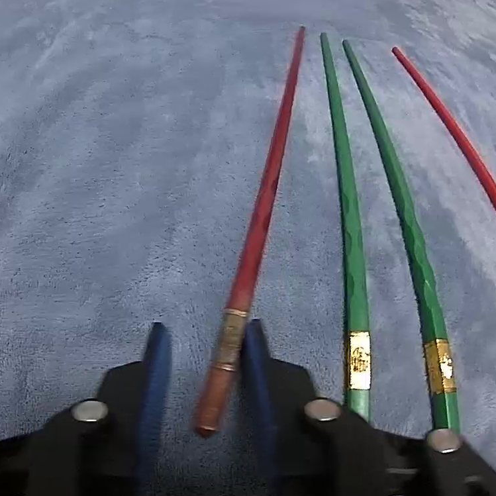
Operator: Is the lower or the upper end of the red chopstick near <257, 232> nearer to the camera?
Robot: Lower.
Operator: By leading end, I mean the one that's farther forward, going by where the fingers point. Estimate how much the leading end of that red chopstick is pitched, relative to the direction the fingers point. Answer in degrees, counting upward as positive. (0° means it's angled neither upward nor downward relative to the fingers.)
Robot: 39
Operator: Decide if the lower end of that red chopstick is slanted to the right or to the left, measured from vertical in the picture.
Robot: Left.
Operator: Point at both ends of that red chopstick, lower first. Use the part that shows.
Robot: <202, 436> and <302, 26>
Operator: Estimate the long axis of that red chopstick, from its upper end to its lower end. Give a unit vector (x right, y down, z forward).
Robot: x=-0.21, y=0.81, z=-0.55
